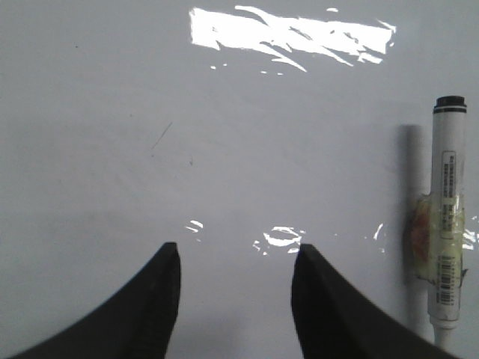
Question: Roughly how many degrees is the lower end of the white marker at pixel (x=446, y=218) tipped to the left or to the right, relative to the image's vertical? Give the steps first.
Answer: Ends: lower (x=442, y=347); upper (x=449, y=96)
Result: 2 deg left

